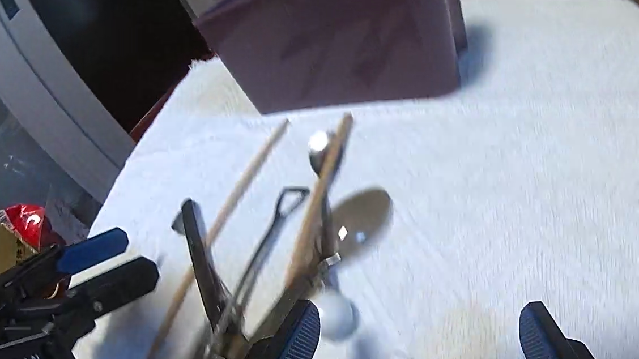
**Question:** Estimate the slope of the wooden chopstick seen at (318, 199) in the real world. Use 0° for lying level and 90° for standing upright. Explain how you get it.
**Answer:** Ends: lower (293, 288); upper (348, 112)
Axis, upper to lower (right, down, forward): (-0.27, 0.80, -0.53)
Up: (-0.45, -0.60, -0.67)
Result: 0°

